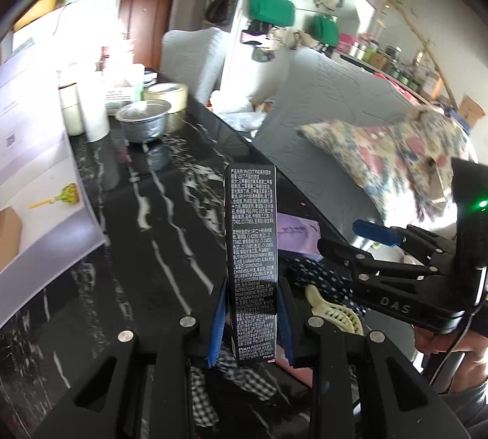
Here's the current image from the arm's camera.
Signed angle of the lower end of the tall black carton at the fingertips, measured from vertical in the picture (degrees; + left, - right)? -2
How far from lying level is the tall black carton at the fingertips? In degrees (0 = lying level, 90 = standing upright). 39 degrees
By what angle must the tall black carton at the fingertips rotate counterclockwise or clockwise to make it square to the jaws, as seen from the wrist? turn it clockwise by 2 degrees
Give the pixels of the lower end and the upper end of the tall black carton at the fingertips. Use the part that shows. (x=255, y=364) and (x=249, y=163)
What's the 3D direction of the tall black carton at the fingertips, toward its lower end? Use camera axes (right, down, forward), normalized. (0.03, 1.00, 0.03)
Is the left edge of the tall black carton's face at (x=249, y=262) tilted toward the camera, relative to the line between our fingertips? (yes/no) yes
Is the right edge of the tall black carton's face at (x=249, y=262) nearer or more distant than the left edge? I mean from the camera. more distant
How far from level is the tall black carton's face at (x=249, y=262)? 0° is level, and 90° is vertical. 39 degrees
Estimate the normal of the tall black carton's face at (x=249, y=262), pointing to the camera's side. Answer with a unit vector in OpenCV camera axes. (0.27, 0.02, -0.96)
